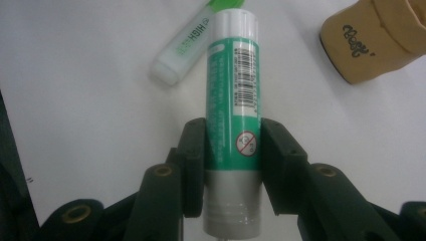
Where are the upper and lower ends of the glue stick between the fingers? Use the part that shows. <233, 9> and <232, 240>
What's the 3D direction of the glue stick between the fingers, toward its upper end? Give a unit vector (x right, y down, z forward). (0.02, -0.98, 0.20)
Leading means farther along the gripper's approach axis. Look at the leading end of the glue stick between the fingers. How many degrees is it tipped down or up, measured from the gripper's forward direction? Up by 61 deg
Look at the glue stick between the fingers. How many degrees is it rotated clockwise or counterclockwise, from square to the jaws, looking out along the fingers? Clockwise by 1 deg
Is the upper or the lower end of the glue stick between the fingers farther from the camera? Upper
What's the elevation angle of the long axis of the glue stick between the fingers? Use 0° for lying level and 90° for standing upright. 8 deg
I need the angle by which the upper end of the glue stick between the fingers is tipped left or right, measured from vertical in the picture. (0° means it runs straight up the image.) 0 deg
